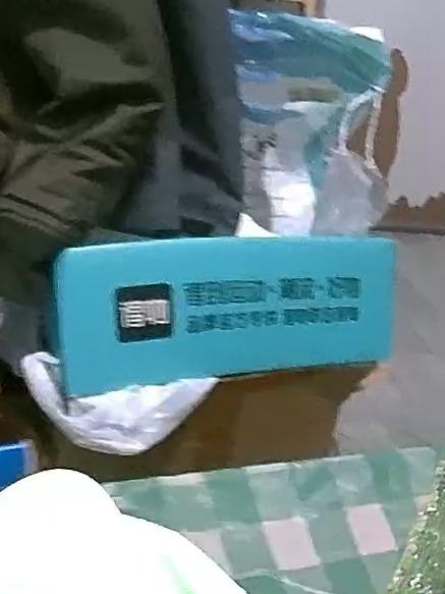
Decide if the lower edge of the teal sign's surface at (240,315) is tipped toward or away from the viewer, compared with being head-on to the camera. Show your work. Normal (right, down, forward): (0.38, 0.15, -0.91)
Result: Away.
